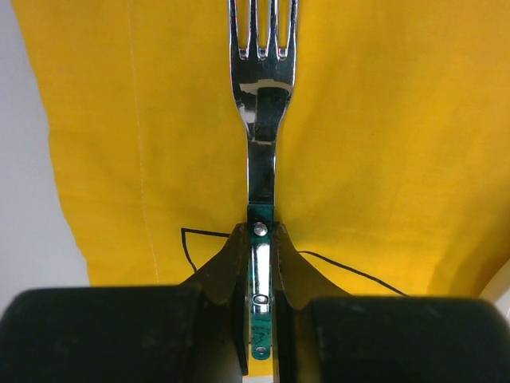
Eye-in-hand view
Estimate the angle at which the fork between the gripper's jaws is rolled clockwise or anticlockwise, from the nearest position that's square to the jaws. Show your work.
Ends: upper (264, 0); lower (259, 359)
Axis, lower to upper (right, down, forward): x=0.00, y=-0.89, z=-0.45
Fingers: x=0.02, y=-0.76, z=0.65
Result: 1° clockwise
